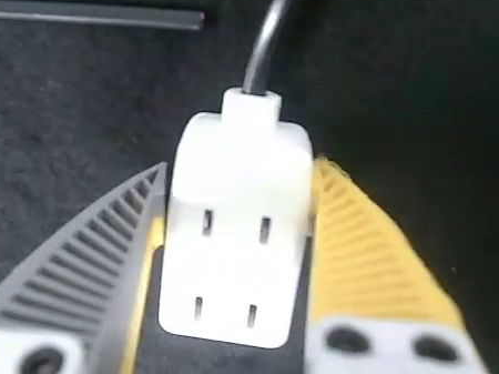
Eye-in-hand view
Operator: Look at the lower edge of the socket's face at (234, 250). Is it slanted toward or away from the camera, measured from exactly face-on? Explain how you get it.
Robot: Normal (right, down, forward): x=-0.01, y=0.37, z=-0.93
Result: away from the camera
